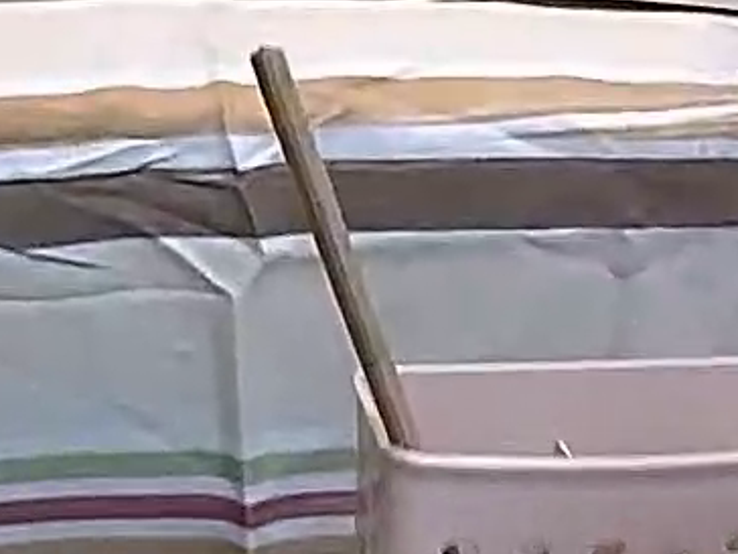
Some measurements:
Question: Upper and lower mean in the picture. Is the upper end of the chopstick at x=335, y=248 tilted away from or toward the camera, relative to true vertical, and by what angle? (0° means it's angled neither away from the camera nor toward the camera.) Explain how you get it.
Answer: Ends: upper x=264, y=46; lower x=406, y=450
Axis, lower to upper (right, down, forward): (-0.29, -0.83, -0.47)
Up: (0.04, -0.95, -0.30)
Result: Toward by 12°.

